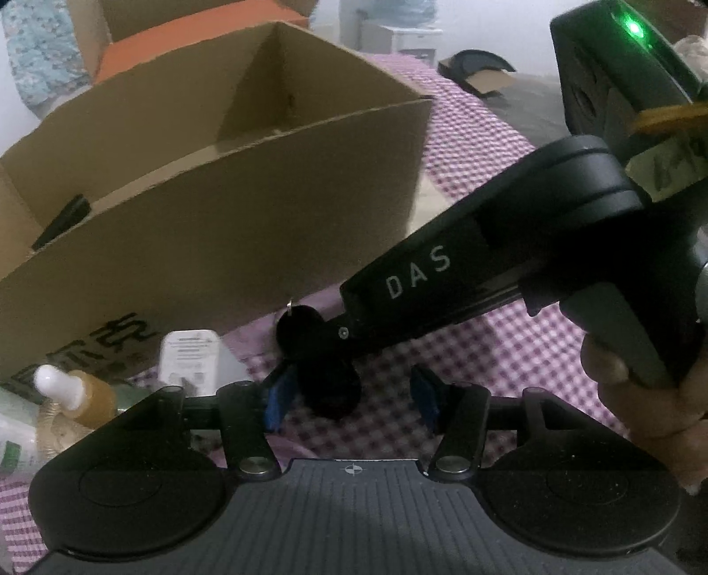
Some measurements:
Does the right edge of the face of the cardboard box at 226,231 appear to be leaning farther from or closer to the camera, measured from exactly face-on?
farther from the camera
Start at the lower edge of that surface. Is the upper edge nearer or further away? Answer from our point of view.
nearer
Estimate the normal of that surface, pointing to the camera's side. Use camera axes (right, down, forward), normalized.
(0.47, 0.76, -0.45)
